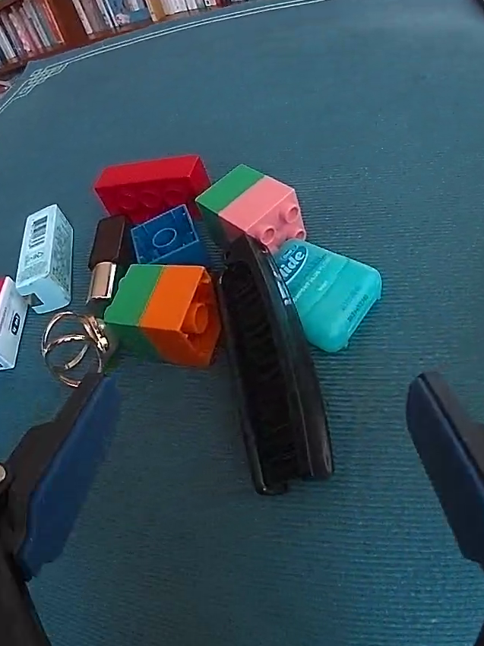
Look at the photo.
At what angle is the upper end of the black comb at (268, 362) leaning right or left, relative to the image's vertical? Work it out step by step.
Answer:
Ends: upper (239, 235); lower (298, 488)
Result: Left by 13°.
